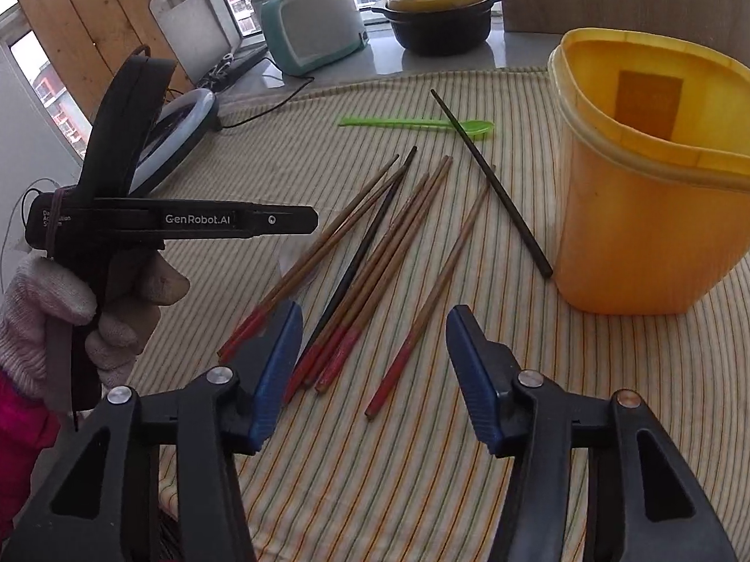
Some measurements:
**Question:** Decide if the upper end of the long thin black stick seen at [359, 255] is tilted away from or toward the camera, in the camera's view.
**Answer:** away from the camera

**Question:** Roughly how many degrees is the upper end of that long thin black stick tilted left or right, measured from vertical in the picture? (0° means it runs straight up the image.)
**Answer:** right by 28°

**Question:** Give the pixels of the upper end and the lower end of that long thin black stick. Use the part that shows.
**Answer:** [416, 146] and [300, 364]

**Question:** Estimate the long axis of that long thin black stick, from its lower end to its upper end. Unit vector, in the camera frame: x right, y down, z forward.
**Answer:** (0.40, -0.83, 0.39)

